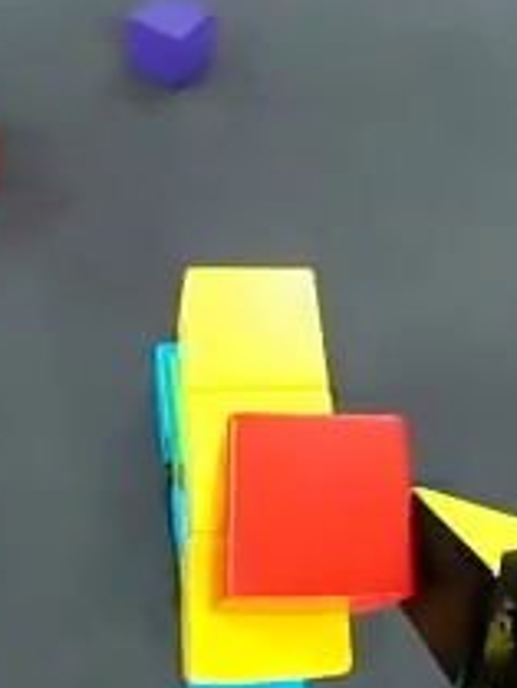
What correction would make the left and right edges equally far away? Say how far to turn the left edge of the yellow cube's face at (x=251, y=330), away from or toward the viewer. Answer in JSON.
{"turn": "away", "degrees": 5}

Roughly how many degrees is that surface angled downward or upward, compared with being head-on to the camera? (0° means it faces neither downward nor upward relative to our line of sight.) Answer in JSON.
{"direction": "up", "degrees": 27}

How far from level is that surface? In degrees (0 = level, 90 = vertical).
2°

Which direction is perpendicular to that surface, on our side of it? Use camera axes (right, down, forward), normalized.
(0.09, -0.44, -0.90)

